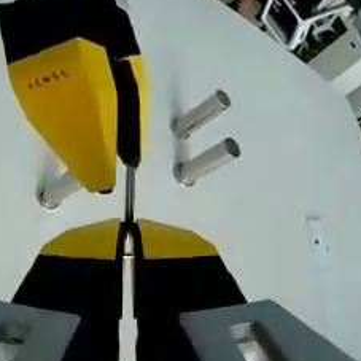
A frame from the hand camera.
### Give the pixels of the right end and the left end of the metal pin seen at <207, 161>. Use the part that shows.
<237, 143> and <177, 178>

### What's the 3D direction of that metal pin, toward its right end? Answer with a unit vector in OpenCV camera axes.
(0.67, -0.36, -0.65)

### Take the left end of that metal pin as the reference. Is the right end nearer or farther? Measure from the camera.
Nearer.

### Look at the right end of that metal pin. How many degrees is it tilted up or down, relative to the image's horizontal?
30° up.

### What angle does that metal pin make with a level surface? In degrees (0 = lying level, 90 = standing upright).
90°.

